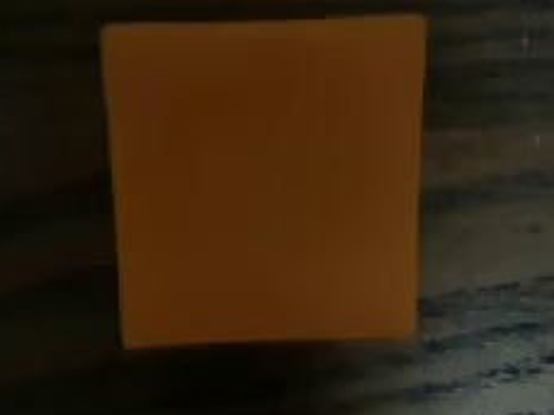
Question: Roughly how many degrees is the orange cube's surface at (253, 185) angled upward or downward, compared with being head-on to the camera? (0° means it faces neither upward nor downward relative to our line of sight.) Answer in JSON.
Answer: {"direction": "none", "degrees": 0}

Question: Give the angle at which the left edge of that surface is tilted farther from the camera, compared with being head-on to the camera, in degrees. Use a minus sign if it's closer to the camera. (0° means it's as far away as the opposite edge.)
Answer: -2

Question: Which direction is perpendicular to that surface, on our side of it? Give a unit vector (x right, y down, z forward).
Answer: [0.06, 0.03, -1.00]

